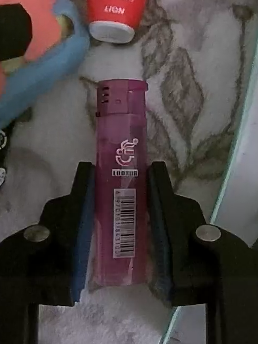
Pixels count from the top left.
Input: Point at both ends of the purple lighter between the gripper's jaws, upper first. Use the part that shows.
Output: (118, 79) and (122, 285)
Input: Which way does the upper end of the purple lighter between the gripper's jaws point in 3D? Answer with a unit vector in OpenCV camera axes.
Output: x=-0.02, y=-1.00, z=0.04
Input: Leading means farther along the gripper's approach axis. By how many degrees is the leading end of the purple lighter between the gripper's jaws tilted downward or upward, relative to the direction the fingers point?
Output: upward by 58 degrees
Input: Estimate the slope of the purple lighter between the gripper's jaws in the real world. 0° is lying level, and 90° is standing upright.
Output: 3 degrees
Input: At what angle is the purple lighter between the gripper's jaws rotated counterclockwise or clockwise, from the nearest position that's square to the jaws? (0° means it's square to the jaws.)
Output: counterclockwise by 1 degree
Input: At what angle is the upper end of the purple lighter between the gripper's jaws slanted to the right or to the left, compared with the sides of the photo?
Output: to the left by 1 degree
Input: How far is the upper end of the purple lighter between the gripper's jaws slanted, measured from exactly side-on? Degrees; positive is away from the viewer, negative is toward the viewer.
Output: 0
